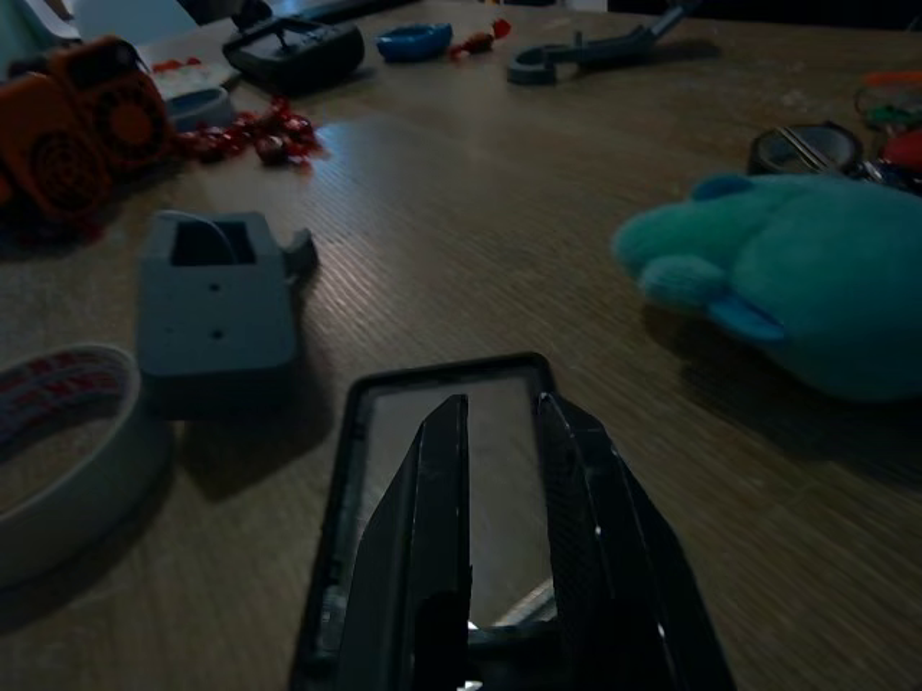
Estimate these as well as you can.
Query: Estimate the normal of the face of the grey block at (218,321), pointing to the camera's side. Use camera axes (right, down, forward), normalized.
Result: [0.24, -0.59, -0.77]
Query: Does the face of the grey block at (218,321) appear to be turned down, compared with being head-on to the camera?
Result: No.
